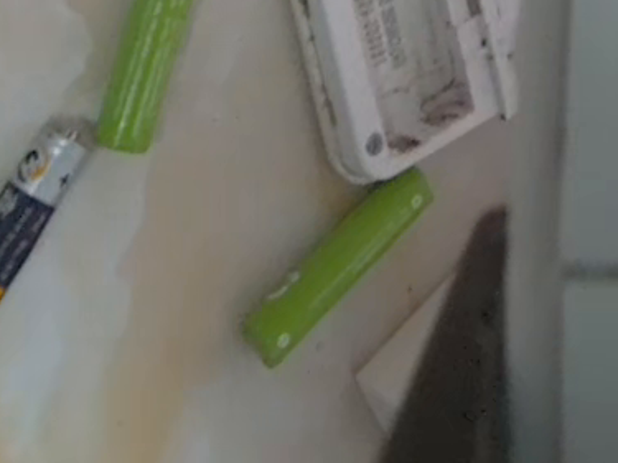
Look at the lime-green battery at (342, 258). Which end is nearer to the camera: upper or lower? Lower.
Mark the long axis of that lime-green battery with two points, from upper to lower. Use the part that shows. (423, 175) and (254, 349)
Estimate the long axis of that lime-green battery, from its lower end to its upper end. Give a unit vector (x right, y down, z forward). [0.75, -0.63, 0.19]
